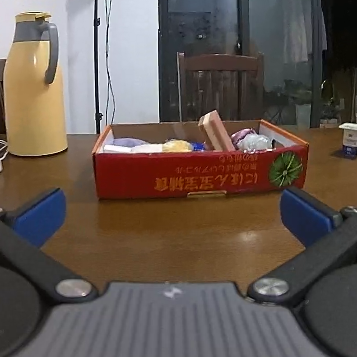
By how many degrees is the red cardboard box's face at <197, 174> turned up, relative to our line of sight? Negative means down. -23
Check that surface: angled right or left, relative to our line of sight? right
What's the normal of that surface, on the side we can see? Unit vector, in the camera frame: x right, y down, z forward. (0.10, 0.39, -0.91)
